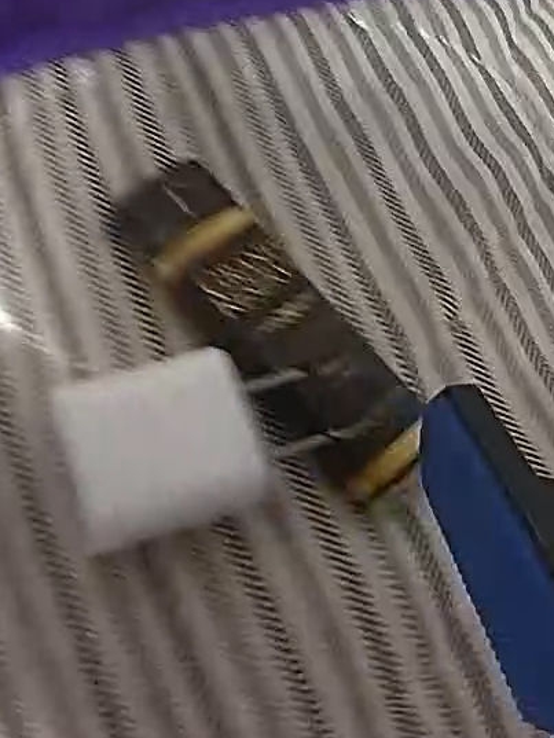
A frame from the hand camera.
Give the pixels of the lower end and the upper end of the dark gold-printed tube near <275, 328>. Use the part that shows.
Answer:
<403, 479> and <146, 176>
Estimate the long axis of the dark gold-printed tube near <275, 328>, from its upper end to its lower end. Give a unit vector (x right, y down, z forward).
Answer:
[0.64, 0.76, -0.11]
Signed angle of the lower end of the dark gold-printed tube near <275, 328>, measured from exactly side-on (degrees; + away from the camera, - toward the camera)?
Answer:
-9
